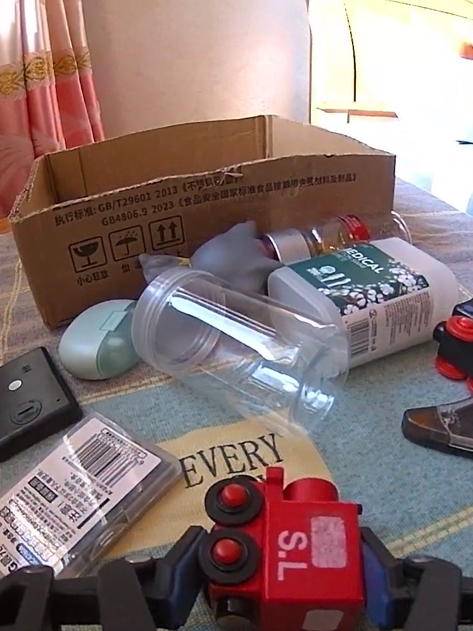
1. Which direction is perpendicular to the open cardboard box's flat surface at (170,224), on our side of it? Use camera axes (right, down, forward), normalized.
[0.34, 0.49, -0.81]
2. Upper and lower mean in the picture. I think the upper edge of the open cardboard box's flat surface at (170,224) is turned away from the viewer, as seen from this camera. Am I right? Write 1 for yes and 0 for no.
0
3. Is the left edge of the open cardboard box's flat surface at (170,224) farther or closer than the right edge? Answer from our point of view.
Closer
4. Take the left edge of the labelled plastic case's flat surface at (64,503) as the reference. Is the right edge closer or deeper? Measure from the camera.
Closer
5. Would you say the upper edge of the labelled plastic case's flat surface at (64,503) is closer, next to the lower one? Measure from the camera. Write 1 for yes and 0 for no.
0
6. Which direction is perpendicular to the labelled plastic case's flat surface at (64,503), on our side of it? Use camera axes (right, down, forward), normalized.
[-0.07, -0.84, -0.54]
